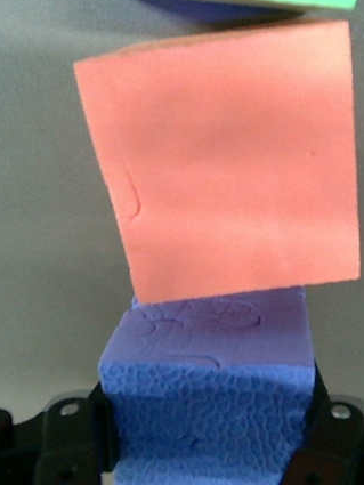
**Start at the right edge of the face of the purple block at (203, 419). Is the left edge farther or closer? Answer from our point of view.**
Farther.

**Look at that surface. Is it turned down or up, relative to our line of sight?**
Down.

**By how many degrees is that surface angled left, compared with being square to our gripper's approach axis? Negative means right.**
3

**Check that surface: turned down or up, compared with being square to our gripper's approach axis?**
Down.

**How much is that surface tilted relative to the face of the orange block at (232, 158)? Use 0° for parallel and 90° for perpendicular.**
10°.

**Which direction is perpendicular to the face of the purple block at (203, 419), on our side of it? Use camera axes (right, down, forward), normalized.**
x=-0.19, y=0.30, z=-0.93

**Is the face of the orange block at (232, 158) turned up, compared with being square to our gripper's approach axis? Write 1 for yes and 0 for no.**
0

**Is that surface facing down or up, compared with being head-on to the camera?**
Down.

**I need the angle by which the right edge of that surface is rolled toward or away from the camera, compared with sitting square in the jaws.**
0°.

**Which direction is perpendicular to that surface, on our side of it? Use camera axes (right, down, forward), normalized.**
x=-0.13, y=0.46, z=-0.88

